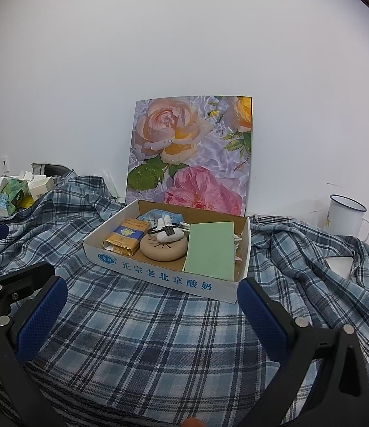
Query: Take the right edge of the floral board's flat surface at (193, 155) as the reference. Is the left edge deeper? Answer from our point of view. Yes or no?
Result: yes
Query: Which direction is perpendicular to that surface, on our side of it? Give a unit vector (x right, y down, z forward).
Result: (-0.30, 0.07, -0.95)
